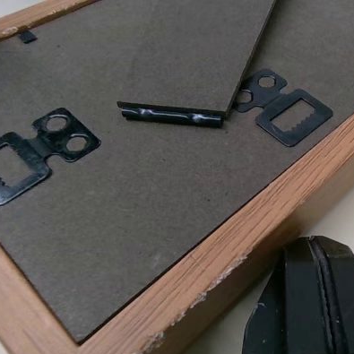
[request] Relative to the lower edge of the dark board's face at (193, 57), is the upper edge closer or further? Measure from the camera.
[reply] Further.
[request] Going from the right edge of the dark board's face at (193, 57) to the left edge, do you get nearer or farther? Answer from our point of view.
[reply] Farther.
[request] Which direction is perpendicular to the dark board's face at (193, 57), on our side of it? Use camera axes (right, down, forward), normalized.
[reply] (-0.19, -0.59, -0.78)
